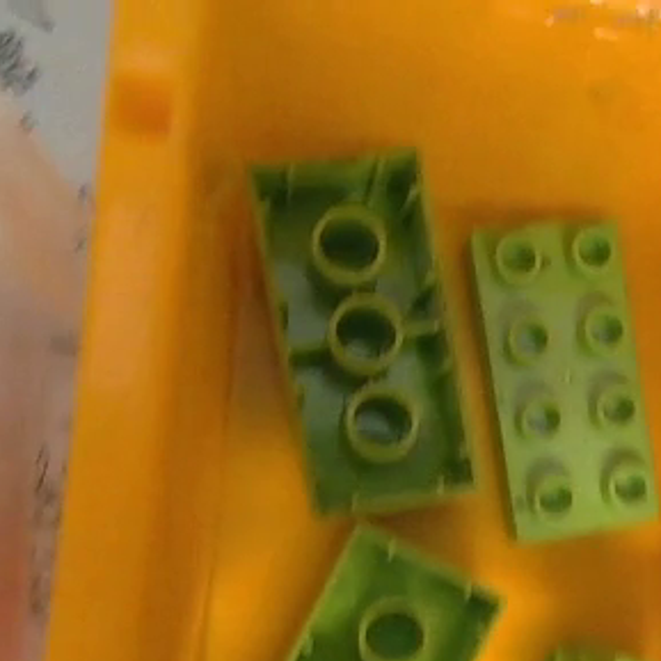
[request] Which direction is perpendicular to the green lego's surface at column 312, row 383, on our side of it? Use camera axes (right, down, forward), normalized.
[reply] x=0.03, y=-0.20, z=-0.98
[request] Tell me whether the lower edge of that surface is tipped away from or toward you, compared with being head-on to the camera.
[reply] Toward.
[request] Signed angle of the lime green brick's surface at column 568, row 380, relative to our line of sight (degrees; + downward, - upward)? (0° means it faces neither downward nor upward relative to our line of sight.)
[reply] -10
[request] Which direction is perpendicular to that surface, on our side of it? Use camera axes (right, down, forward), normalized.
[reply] x=0.00, y=-0.22, z=-0.98
